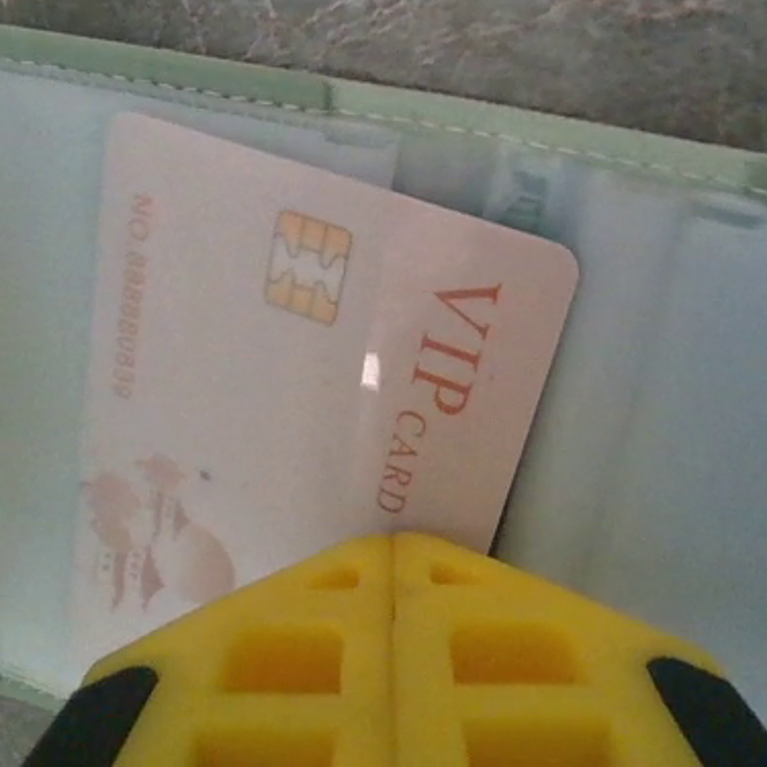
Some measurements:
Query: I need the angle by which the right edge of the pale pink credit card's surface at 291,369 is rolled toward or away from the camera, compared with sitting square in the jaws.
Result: toward by 19°
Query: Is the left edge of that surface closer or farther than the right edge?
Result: farther
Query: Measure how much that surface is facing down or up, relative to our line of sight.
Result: down by 23°
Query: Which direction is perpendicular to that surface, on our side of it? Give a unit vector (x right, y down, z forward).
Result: x=-0.33, y=0.37, z=-0.87
